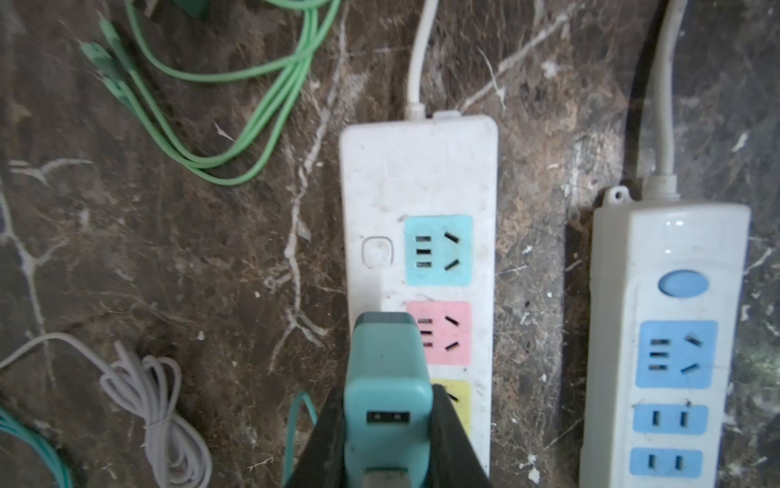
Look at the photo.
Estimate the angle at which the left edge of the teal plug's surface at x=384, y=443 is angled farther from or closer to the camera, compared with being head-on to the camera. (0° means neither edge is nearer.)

2° farther from the camera

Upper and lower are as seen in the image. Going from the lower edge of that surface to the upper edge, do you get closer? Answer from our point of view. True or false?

True

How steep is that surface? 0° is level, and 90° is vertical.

7°

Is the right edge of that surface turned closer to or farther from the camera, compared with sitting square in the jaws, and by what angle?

2° closer to the camera

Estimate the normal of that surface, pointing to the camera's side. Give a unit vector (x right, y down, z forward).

[0.00, 0.15, -0.99]

